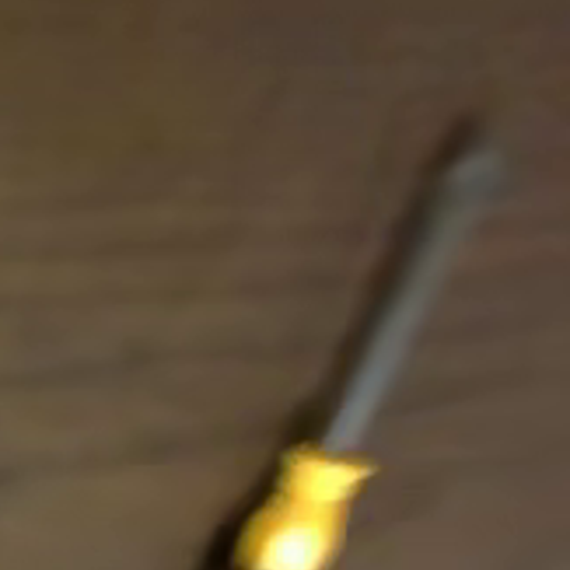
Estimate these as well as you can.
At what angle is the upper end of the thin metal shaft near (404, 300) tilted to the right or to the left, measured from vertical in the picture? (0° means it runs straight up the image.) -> To the right by 26°.
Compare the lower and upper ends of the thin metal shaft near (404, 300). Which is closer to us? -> The upper end.
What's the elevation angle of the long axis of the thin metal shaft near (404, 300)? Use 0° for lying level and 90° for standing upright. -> 1°.
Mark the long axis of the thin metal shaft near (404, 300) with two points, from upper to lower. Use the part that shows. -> (483, 135) and (332, 452)
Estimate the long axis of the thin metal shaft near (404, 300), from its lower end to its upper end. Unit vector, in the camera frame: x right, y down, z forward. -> x=0.30, y=-0.94, z=-0.16
